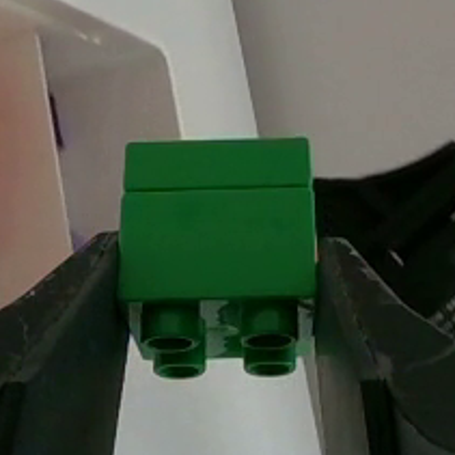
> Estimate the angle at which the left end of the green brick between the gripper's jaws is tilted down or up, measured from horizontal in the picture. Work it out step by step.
Ends: left column 123, row 168; right column 311, row 162
Result: 2° down.
